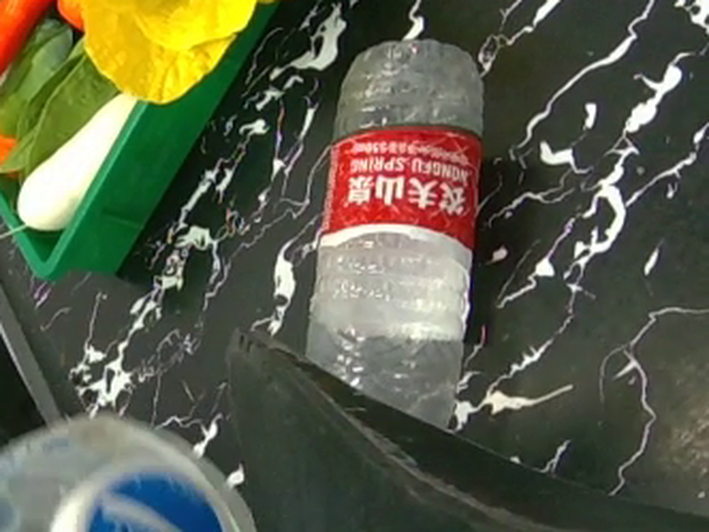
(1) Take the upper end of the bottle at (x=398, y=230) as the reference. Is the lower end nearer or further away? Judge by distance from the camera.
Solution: Nearer
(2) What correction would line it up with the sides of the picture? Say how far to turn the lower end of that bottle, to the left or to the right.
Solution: Turn it right by 7 degrees
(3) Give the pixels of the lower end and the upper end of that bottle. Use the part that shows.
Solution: (x=374, y=415) and (x=422, y=41)
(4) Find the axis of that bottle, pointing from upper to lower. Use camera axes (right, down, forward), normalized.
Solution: [-0.13, 0.99, -0.11]
